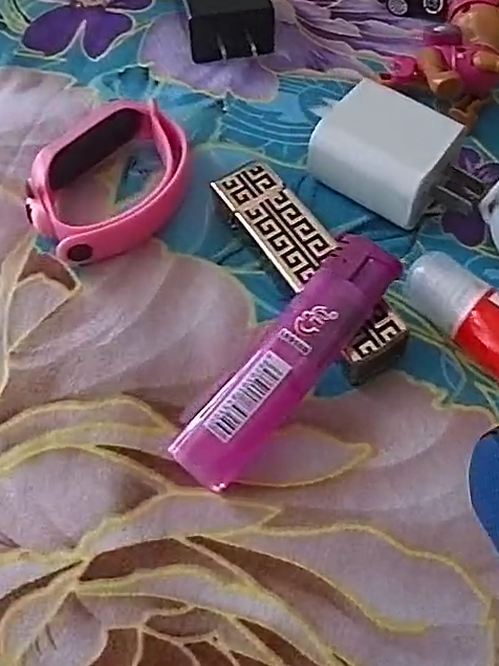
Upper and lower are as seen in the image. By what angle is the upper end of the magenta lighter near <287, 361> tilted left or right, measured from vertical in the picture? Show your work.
Ends: upper <379, 244>; lower <191, 475>
Result: 39° right
